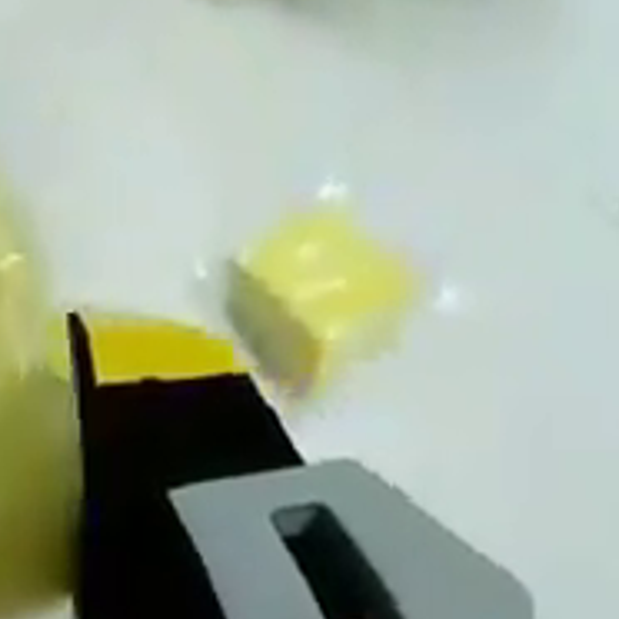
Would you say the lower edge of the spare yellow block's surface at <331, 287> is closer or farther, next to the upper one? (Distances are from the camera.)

Closer

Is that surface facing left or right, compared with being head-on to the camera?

Right

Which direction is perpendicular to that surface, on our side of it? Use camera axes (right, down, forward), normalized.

x=0.14, y=-0.62, z=-0.77

